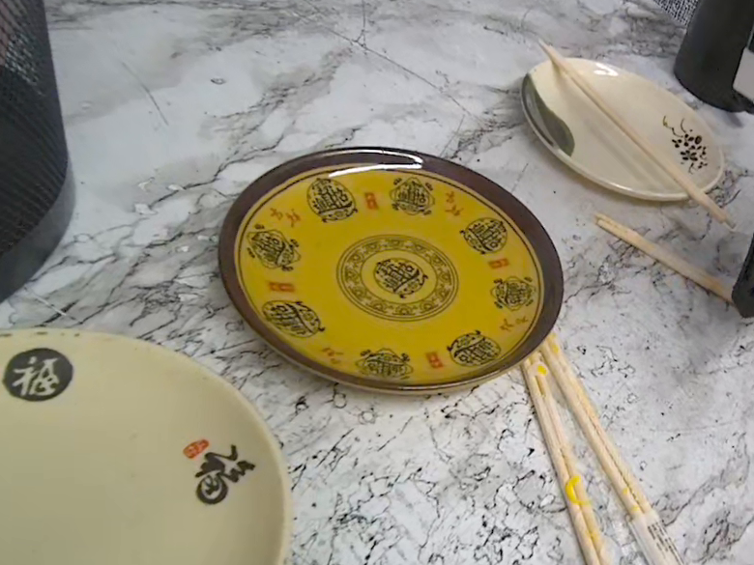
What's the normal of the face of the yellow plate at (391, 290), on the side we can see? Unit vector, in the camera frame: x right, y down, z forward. [0.08, -0.70, -0.71]
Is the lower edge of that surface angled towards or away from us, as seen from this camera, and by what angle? 44° towards
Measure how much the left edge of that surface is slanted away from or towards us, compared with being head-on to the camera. 7° towards
